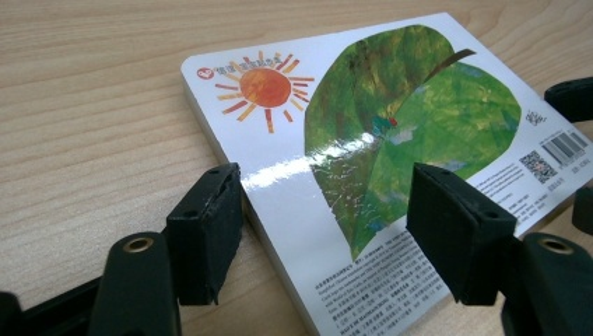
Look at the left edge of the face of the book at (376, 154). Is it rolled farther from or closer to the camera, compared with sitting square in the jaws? Closer.
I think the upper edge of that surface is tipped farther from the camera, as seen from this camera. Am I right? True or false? True.
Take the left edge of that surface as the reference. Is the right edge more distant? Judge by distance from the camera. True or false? True.
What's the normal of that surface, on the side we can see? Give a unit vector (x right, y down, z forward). x=0.19, y=-0.49, z=-0.85
